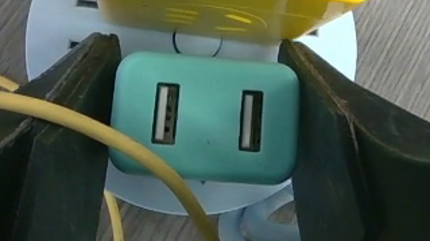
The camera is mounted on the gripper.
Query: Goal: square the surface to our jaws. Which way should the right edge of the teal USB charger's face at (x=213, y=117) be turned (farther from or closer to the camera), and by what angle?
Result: Turn it 3° closer to the camera.
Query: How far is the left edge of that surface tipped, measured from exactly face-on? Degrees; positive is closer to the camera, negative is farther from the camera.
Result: 5
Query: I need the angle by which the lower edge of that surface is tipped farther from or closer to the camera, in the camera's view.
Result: 4° farther from the camera.
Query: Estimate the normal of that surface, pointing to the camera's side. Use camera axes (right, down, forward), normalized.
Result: [0.08, 0.08, -0.99]
